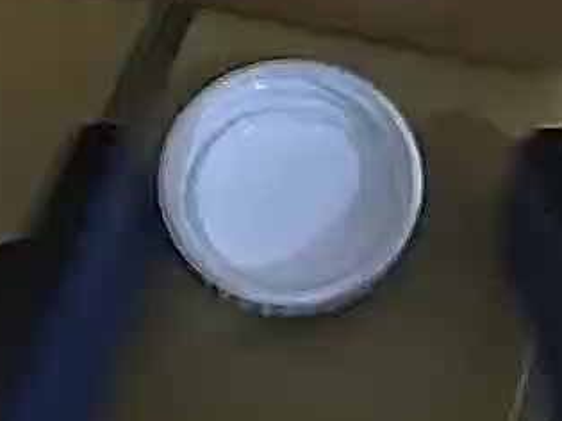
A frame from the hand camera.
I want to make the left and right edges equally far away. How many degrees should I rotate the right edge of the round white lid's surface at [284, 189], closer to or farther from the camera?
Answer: turn it farther from the camera by 3°
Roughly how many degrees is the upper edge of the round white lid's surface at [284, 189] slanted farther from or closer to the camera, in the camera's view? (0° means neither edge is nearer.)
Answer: farther from the camera by 13°
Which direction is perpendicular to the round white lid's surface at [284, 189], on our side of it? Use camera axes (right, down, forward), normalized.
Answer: x=-0.05, y=-0.21, z=-0.98
